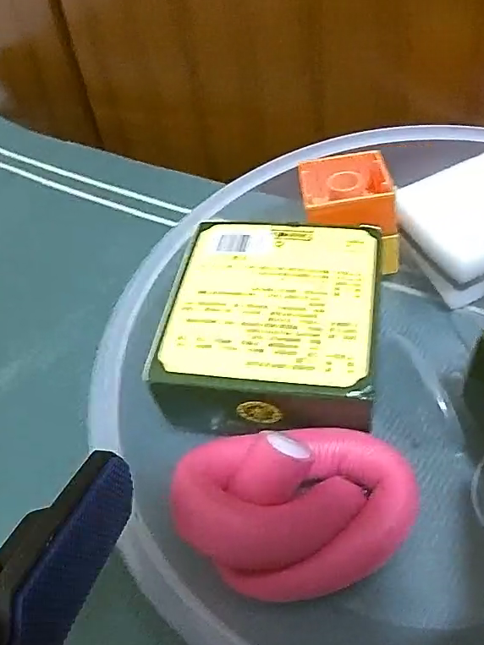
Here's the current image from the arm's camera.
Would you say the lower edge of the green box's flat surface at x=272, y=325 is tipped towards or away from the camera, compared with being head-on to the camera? Towards.
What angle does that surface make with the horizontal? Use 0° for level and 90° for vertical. 1°.
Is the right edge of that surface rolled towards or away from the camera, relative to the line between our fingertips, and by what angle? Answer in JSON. {"direction": "towards", "degrees": 3}
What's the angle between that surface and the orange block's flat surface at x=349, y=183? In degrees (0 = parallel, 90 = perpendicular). 4°.
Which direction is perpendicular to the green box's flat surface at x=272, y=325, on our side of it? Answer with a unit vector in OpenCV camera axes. x=-0.16, y=-0.59, z=-0.79
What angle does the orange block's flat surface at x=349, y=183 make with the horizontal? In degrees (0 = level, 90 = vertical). 3°.
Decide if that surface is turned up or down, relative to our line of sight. Up.
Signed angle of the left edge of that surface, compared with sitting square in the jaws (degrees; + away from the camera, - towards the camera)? 6
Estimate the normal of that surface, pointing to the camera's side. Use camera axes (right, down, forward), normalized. x=-0.22, y=-0.58, z=-0.78
